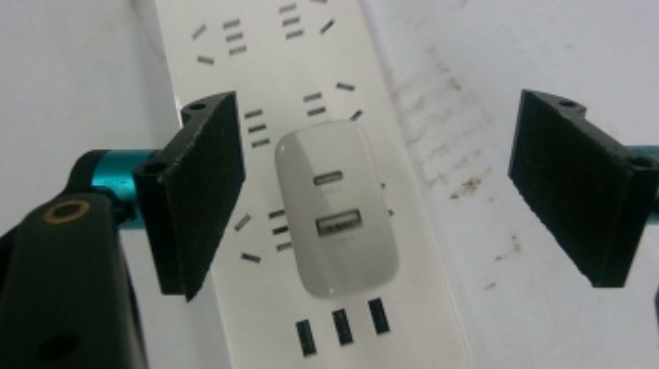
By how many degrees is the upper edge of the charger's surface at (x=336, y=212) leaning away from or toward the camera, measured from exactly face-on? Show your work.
Normal (right, down, forward): x=-0.09, y=-0.13, z=-0.99
Result: 3° away.
